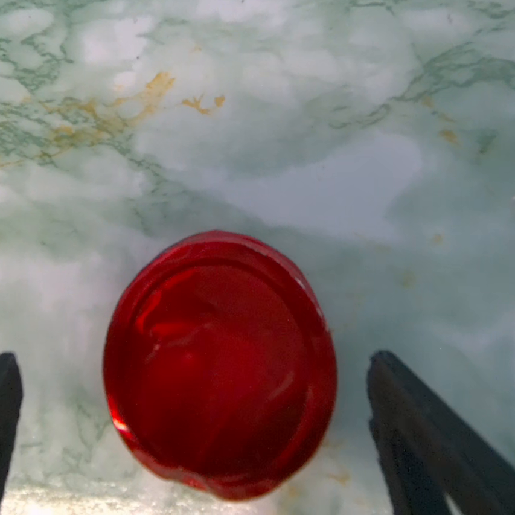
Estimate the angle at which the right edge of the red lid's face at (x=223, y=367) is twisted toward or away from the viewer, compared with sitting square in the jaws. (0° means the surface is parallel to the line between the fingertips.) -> toward by 7°
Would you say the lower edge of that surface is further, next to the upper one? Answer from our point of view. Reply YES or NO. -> YES
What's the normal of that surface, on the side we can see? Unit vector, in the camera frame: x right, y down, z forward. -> [0.06, 0.08, -1.00]
